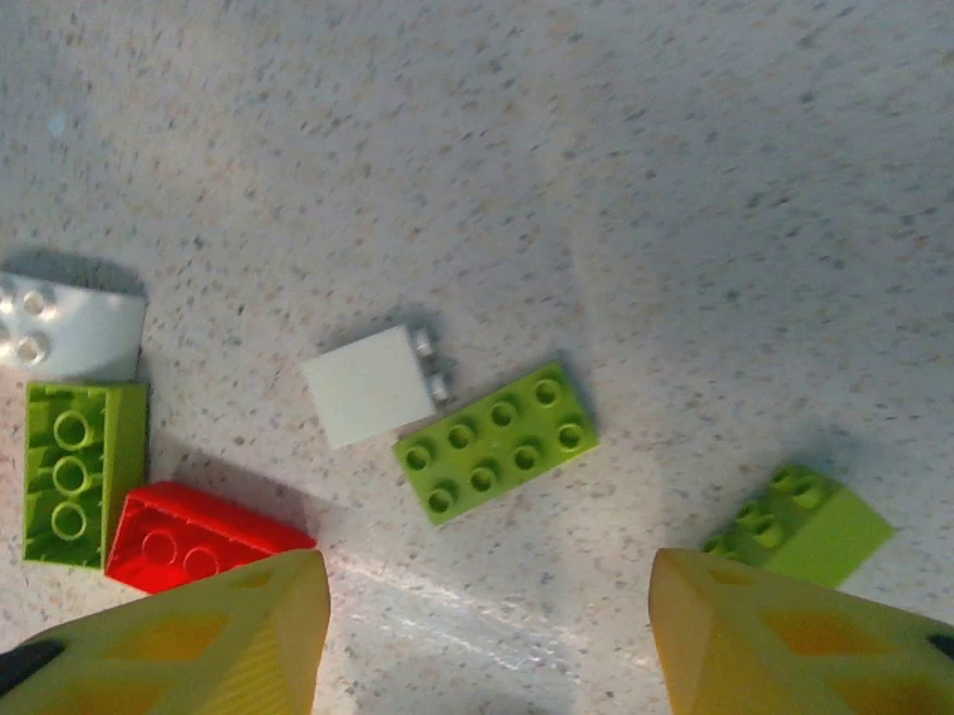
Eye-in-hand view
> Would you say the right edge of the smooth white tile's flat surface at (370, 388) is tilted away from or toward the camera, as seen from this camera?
Toward the camera.
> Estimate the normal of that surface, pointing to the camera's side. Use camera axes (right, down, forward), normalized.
(-0.12, 0.03, -0.99)
